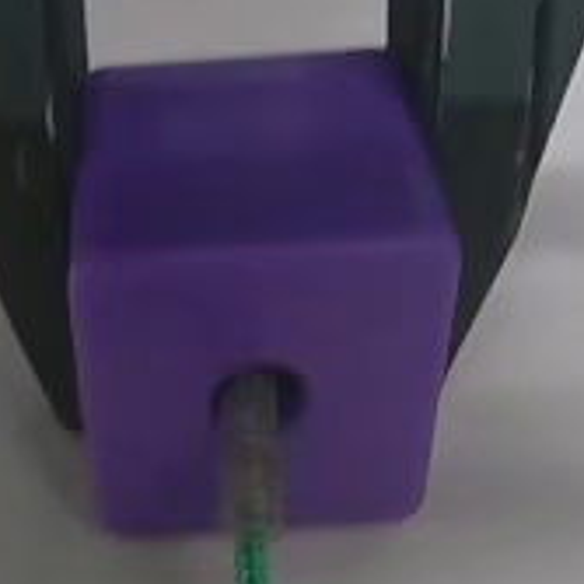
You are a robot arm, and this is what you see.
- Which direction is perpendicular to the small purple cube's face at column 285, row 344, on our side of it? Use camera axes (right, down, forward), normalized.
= x=0.10, y=0.56, z=-0.82
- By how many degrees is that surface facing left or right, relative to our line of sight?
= Right by 7 deg.
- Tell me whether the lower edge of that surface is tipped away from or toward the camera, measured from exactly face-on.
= Away.
